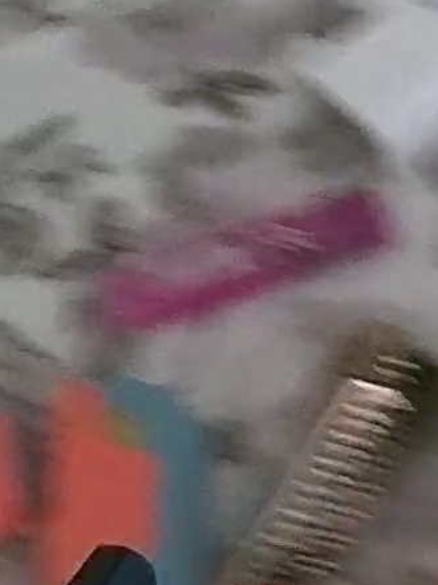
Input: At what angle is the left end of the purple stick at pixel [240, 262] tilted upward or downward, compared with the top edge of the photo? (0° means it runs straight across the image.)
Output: Downward by 19°.
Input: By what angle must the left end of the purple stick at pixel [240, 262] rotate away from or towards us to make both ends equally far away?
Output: Turn it towards us by 6°.
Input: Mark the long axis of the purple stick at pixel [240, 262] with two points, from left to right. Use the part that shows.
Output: [95, 315] and [386, 212]
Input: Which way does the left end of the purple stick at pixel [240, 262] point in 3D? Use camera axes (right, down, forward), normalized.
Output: x=-0.94, y=0.33, z=0.13
